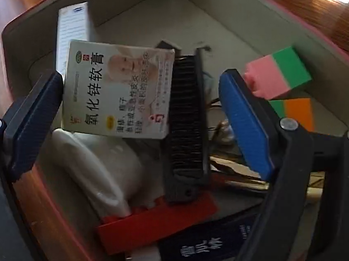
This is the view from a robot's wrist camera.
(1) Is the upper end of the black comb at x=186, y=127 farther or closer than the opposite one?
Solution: Farther.
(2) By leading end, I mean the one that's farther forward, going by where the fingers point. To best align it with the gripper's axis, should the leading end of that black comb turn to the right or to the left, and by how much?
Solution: Turn it to the left by 10°.
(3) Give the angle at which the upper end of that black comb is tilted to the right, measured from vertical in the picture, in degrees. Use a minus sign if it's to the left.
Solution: 4
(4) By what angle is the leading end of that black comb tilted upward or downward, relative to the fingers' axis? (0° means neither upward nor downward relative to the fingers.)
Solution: Upward by 23°.
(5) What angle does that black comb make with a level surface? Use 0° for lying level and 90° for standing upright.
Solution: 7°.
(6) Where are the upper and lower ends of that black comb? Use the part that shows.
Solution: x=189, y=49 and x=179, y=203
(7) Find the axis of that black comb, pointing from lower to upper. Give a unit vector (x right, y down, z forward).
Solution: x=0.07, y=-0.90, z=0.42
